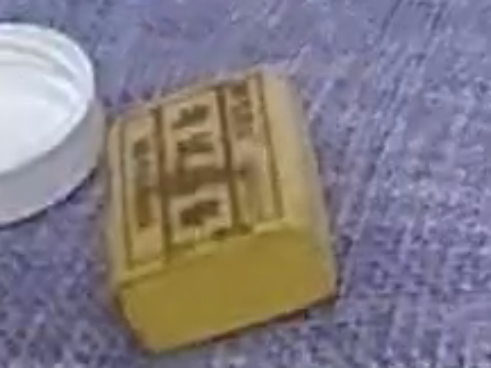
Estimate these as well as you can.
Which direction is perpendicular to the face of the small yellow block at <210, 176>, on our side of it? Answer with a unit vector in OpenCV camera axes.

x=-0.33, y=-0.72, z=-0.61

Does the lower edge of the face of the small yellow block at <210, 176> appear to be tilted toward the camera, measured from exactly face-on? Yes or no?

yes

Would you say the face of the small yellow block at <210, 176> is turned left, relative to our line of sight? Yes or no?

yes

